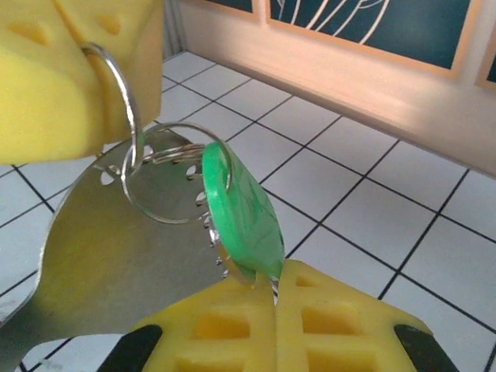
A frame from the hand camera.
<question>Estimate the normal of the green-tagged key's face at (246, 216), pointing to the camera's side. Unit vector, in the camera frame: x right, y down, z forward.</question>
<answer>[0.87, -0.31, -0.39]</answer>
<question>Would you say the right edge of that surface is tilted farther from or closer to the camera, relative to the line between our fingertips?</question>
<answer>Farther from the camera.</answer>
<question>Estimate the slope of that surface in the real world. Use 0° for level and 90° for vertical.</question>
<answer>66 deg.</answer>
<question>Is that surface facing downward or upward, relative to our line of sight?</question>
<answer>Upward.</answer>
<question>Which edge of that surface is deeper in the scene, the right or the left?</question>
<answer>The right edge.</answer>
